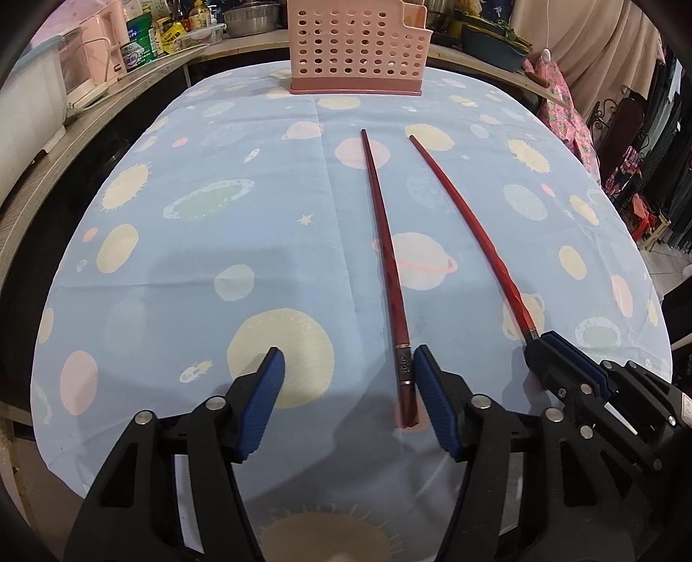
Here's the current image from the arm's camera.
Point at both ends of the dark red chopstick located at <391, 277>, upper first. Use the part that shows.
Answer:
<362, 129> and <410, 427>
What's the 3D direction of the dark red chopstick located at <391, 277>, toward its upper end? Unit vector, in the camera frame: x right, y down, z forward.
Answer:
[-0.06, -0.87, 0.48]
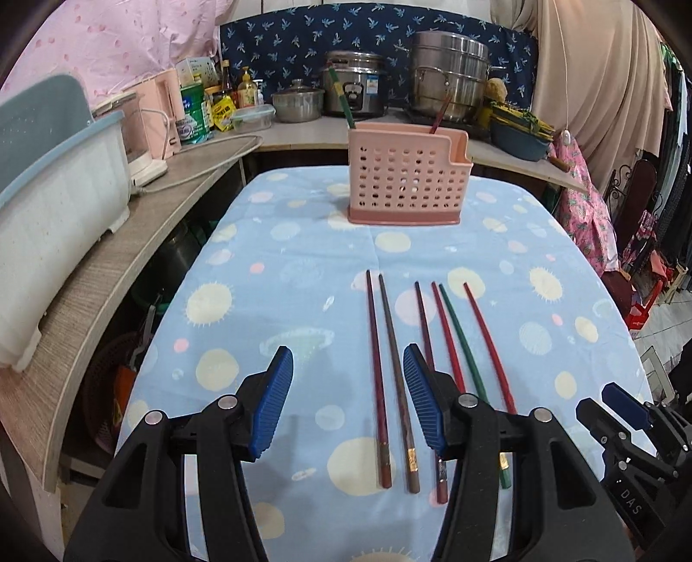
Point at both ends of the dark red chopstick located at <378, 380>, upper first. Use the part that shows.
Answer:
<367, 270> and <386, 488>
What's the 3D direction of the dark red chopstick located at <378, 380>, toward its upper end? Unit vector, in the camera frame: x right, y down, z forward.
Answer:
[-0.02, -0.73, 0.68]
